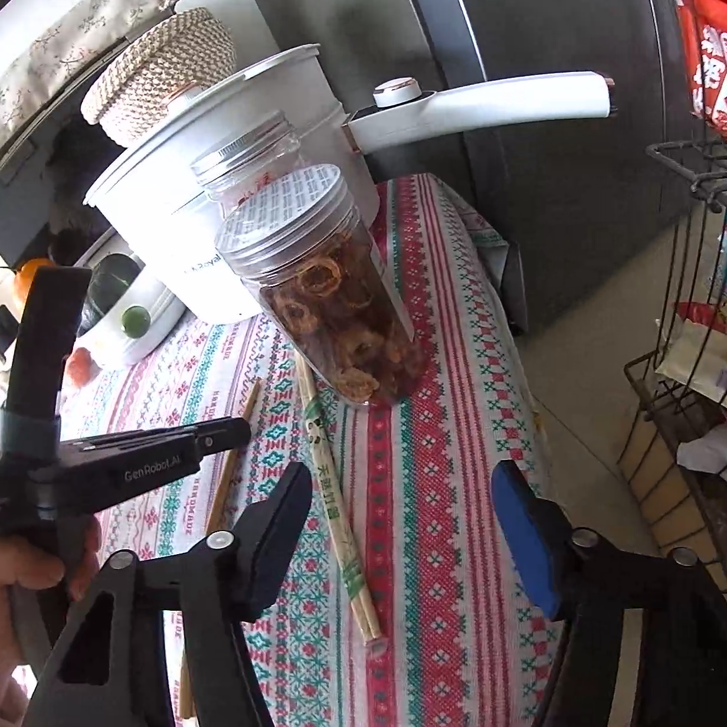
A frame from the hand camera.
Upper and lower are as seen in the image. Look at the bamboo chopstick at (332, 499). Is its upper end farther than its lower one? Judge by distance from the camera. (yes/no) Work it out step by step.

Ends: upper (301, 350); lower (374, 643)
Axis, lower to upper (right, down, forward): [-0.24, -0.68, 0.70]
Result: Yes

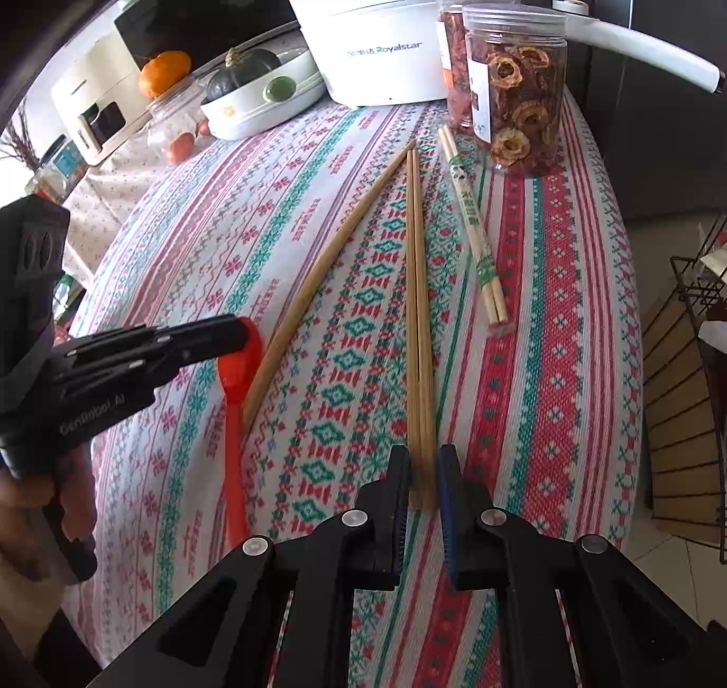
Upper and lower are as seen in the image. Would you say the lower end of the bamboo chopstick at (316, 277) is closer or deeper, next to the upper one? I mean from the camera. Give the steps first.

Ends: lower (240, 430); upper (414, 139)
Axis, upper to lower (right, down, forward): [-0.41, 0.87, -0.28]
Result: Closer

